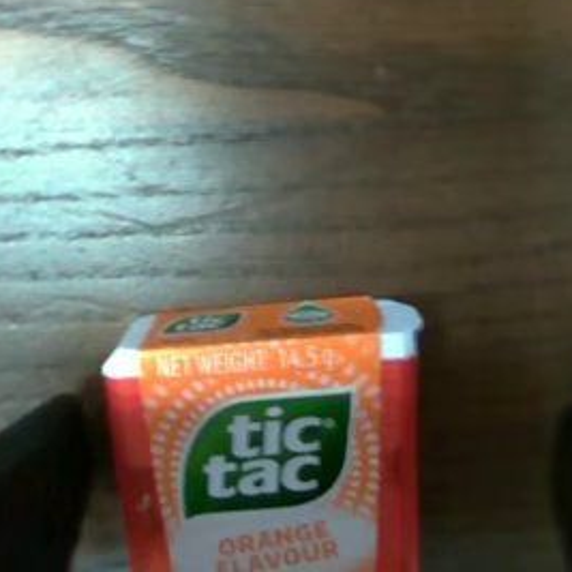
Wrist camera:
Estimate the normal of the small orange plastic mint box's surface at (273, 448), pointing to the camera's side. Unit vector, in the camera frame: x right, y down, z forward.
(0.05, 0.24, -0.97)

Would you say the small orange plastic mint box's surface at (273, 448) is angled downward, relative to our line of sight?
Yes

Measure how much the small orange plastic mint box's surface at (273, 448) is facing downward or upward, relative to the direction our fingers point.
Up by 21°

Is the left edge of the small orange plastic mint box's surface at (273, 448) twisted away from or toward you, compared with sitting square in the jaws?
Toward

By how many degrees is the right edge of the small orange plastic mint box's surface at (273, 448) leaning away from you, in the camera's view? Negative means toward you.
2

